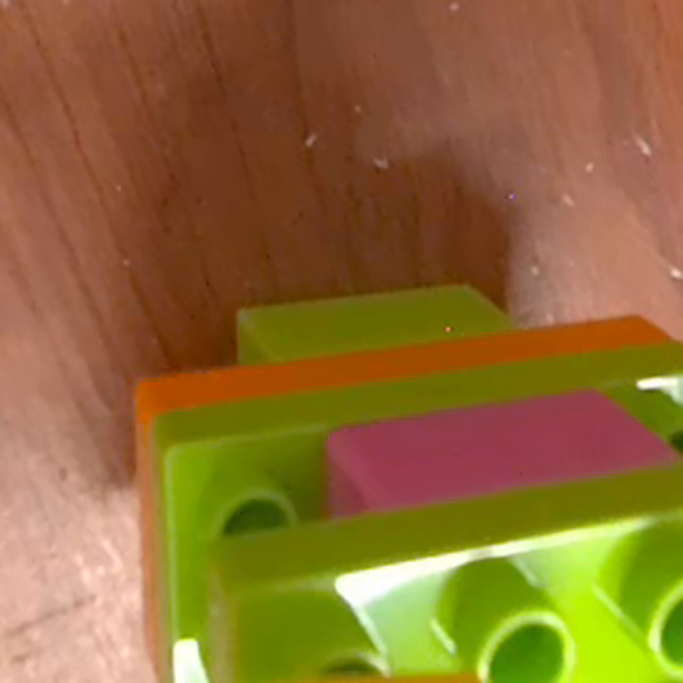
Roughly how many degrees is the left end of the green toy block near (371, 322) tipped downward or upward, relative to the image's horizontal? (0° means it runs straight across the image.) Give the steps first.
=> Ends: left (235, 339); right (506, 304)
Result: 7° downward.
